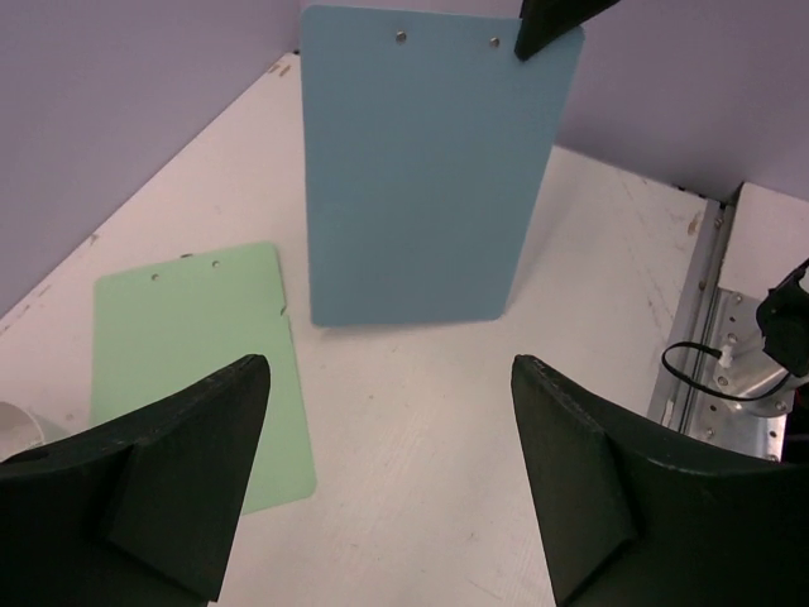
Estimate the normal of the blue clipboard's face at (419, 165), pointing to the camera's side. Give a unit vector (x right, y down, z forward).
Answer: [0.18, 0.71, -0.68]
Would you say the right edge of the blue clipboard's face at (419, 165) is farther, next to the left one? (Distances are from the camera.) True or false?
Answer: True
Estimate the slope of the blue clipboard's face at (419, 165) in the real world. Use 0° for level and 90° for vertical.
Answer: 77 deg
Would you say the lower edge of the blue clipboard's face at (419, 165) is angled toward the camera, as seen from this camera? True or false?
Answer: False
